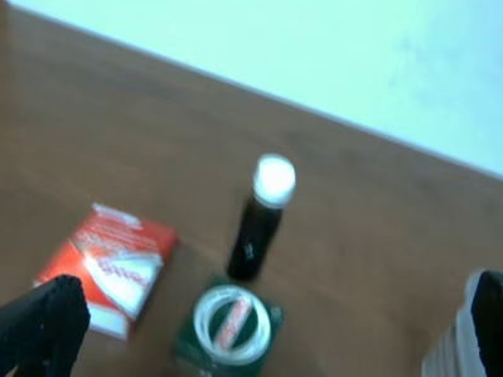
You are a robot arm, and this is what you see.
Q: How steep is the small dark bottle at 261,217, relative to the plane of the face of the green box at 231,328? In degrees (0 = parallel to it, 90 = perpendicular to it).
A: 77 degrees.
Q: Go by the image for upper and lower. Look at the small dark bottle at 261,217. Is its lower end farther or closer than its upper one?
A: Farther.
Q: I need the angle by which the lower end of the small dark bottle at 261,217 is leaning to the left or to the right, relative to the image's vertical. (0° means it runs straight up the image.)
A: Left by 19 degrees.
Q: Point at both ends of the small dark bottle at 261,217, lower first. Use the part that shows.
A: 239,280 and 282,156
